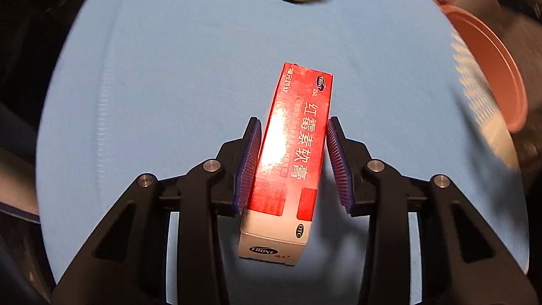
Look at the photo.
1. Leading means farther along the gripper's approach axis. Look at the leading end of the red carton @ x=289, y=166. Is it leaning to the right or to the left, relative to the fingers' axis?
right
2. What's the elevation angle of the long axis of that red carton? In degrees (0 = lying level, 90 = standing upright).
5 degrees
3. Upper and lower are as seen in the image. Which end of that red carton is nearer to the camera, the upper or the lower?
lower
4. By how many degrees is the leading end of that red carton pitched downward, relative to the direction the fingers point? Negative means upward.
-34
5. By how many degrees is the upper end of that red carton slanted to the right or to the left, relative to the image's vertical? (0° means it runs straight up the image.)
11 degrees right
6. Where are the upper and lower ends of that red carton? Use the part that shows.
x=307, y=66 and x=270, y=263
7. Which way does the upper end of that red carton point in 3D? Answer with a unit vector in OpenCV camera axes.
x=0.21, y=-0.93, z=0.31
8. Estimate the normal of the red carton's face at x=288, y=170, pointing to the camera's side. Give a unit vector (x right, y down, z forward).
x=0.03, y=-0.31, z=-0.95
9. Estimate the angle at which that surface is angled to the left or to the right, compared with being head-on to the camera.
6 degrees right
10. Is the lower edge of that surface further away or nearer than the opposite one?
nearer
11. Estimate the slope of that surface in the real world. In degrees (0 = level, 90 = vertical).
5 degrees
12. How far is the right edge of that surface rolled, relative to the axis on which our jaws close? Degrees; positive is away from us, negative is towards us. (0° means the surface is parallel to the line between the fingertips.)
6
